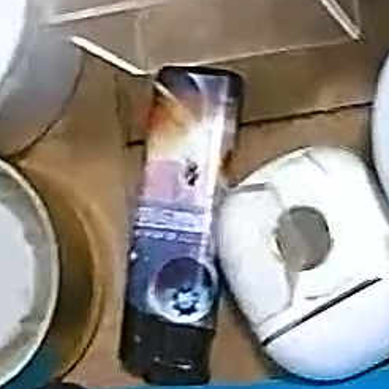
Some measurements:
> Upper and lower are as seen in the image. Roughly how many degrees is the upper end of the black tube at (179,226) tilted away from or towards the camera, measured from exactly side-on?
Away from the camera by 5 deg
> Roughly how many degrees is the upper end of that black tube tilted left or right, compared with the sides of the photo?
Right by 7 deg
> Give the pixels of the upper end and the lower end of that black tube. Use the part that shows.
(202,67) and (161,385)
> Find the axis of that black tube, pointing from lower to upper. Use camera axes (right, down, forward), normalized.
[0.14, -0.98, 0.12]
